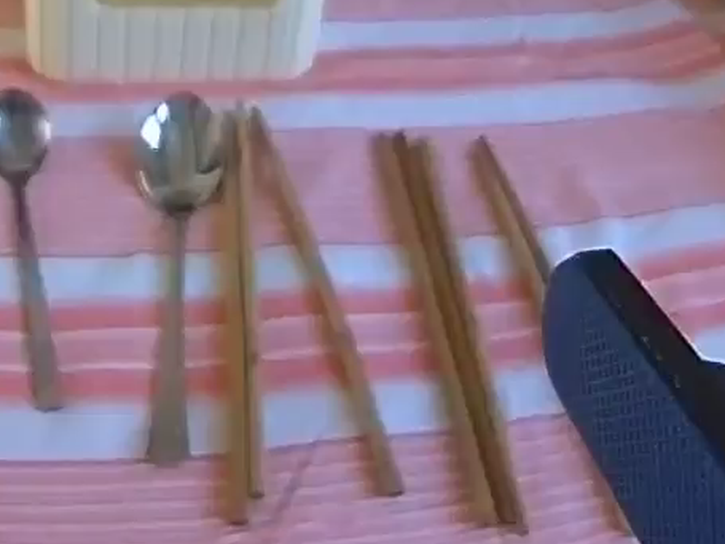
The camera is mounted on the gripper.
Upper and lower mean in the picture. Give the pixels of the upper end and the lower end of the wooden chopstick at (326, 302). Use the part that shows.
(251, 109) and (397, 495)
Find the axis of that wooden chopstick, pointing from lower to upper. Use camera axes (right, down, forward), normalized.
(-0.31, -0.71, 0.64)
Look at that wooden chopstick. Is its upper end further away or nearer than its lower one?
Further away.
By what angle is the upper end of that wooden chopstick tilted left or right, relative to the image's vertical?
21° left.
